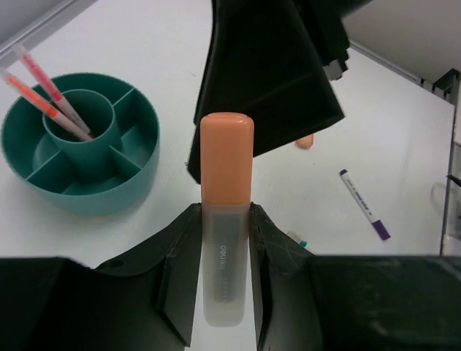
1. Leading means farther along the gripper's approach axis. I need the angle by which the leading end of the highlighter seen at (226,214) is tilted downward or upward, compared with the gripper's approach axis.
59 deg upward
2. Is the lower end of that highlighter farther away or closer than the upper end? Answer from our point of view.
farther away
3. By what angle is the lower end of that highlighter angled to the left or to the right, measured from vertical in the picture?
1 deg to the left
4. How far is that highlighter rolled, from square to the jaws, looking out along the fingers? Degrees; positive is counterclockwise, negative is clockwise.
-3
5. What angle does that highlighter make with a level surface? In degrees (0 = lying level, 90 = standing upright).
43 deg
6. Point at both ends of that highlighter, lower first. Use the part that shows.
(224,326) and (229,112)
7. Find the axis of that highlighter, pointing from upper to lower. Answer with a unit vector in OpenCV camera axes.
[-0.03, 0.95, 0.32]
